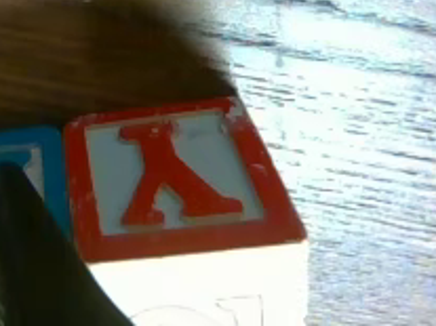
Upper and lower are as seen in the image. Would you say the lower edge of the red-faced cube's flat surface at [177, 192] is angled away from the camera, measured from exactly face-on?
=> No.
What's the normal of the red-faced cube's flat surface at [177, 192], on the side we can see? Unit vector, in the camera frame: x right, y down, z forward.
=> [0.06, -0.68, -0.73]
